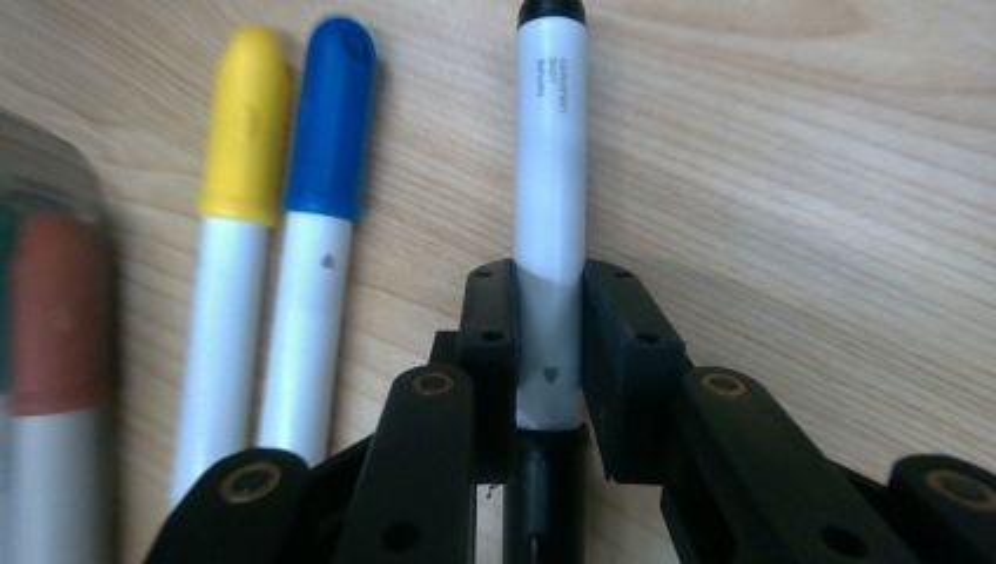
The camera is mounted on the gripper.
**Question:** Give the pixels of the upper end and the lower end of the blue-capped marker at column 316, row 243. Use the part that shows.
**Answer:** column 343, row 18 and column 290, row 464

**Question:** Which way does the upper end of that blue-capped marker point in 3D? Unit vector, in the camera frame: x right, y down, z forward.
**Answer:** (0.11, -0.99, 0.01)

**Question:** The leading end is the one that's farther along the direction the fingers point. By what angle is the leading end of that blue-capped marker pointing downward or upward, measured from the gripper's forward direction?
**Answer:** 71 deg upward

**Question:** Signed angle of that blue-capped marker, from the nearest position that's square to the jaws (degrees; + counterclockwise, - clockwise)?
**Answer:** -6

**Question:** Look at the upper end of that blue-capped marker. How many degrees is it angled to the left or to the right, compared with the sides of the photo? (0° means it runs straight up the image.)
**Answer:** 7 deg to the right

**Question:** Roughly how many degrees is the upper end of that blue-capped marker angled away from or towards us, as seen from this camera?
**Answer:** 3 deg away from us

